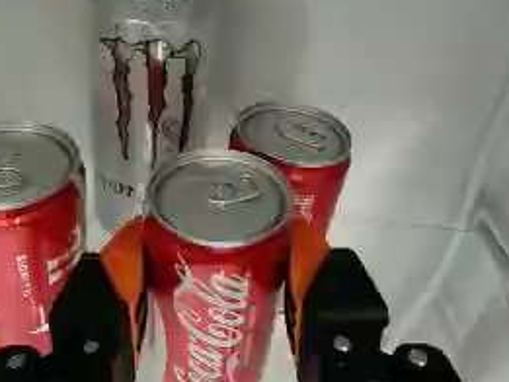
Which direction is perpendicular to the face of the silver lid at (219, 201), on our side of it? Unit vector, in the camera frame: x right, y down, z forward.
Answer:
[0.07, -0.75, -0.66]
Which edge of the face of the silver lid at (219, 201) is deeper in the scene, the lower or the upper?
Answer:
upper
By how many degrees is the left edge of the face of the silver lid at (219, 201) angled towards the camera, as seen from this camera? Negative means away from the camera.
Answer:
2
